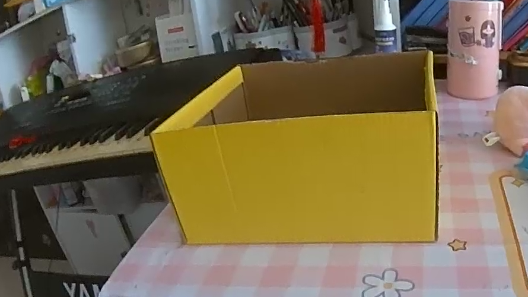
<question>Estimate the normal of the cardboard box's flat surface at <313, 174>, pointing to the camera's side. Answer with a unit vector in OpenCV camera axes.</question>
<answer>x=-0.30, y=0.43, z=-0.85</answer>
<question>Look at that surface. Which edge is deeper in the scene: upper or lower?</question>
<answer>the lower edge</answer>
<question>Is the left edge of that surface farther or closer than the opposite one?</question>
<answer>farther</answer>
